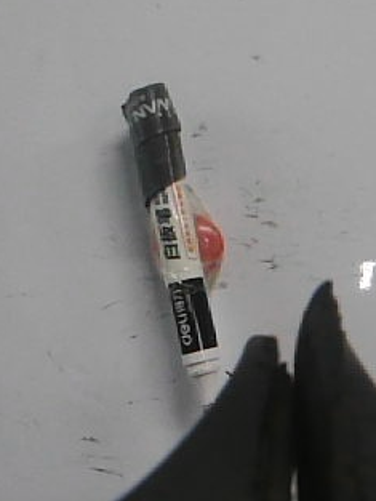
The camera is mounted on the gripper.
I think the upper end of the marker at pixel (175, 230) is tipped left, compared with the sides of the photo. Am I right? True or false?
True.
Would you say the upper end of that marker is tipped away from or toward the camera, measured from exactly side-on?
Away.
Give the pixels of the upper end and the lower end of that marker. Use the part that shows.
(146, 85) and (202, 376)
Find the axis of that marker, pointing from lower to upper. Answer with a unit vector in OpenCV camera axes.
(-0.19, -0.98, 0.11)
